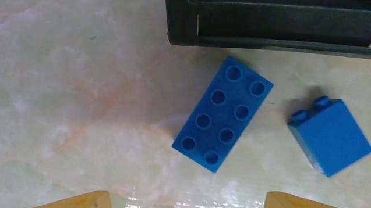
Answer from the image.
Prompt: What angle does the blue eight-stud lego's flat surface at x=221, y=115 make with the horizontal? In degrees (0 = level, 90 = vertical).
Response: 1°.

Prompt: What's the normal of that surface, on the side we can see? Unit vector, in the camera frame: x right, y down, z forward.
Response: (-0.03, 0.04, -1.00)

